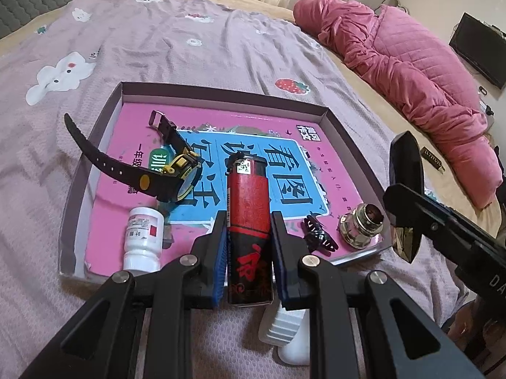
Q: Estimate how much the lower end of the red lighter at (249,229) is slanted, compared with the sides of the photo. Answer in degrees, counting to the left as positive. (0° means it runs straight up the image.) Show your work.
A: Ends: lower (250,306); upper (248,152)
Result: -1
